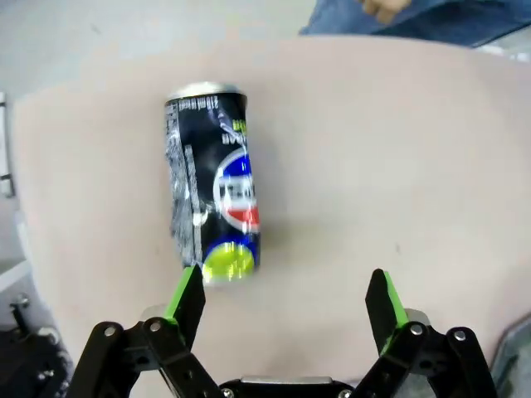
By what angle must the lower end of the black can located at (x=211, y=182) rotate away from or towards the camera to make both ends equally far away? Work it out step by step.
Ends: lower (x=224, y=281); upper (x=202, y=82)
Axis, upper to lower (right, down, forward): (0.09, 0.98, 0.16)
Result: Turn it 6° towards the camera
